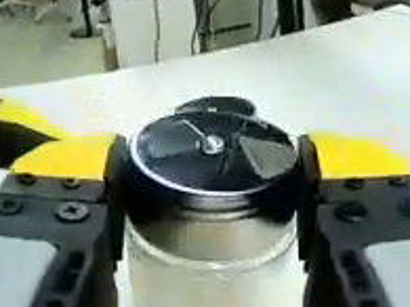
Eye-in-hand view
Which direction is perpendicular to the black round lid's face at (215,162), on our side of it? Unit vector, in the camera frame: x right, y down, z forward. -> (0.04, -0.78, -0.62)
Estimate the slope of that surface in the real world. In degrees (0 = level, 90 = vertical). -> 13°
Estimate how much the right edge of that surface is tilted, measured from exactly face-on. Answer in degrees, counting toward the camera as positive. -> -5
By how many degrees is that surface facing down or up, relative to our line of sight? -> up by 50°
